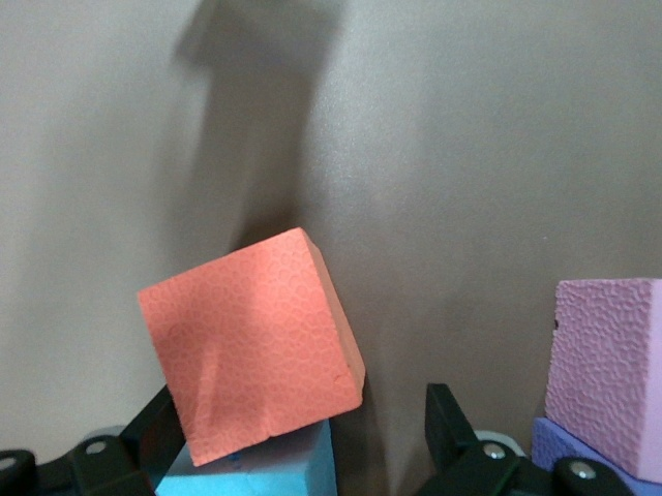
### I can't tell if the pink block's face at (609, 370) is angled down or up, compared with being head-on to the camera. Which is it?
up

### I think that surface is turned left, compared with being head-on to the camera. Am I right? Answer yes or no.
yes

